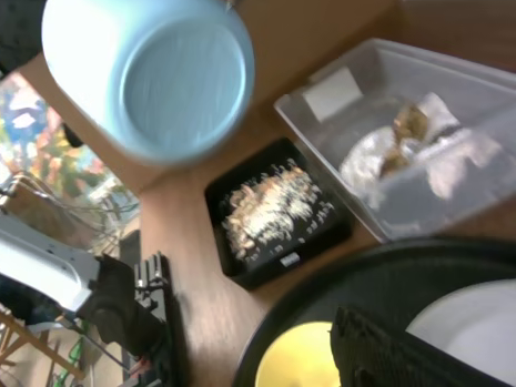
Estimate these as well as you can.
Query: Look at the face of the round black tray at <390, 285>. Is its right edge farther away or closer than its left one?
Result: Closer
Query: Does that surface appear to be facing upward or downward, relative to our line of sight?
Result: Up
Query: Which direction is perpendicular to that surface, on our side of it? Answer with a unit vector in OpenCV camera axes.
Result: [-0.49, -0.66, -0.57]
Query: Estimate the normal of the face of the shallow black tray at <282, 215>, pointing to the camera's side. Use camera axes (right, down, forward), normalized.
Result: [-0.47, -0.68, -0.57]
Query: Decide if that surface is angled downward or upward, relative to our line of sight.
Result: Up
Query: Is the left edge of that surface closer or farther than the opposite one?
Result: Farther
